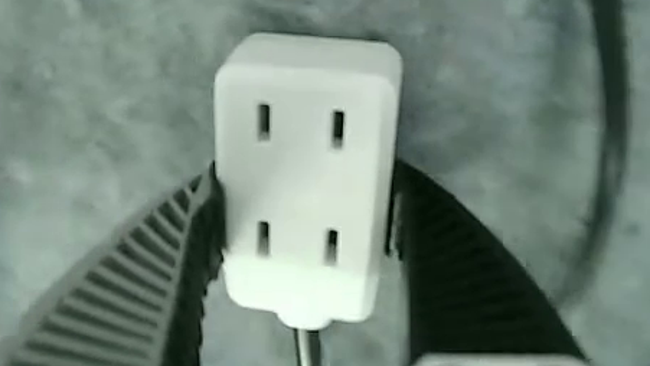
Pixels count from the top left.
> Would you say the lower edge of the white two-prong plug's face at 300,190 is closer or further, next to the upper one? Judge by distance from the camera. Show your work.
Normal (right, down, forward): (-0.17, 0.44, -0.88)
Result: further
